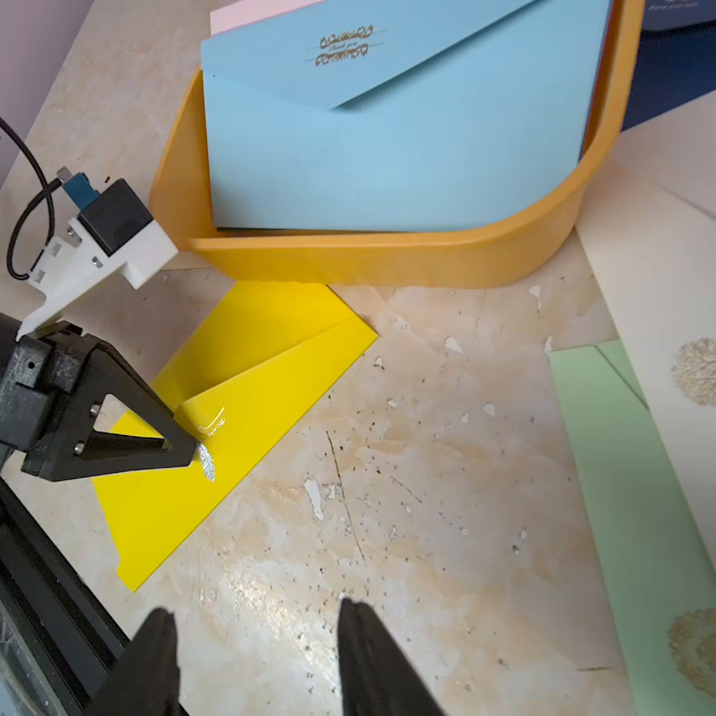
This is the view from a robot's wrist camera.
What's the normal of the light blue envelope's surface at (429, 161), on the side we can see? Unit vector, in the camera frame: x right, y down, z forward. (-0.42, 0.37, -0.83)
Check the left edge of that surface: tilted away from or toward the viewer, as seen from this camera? away
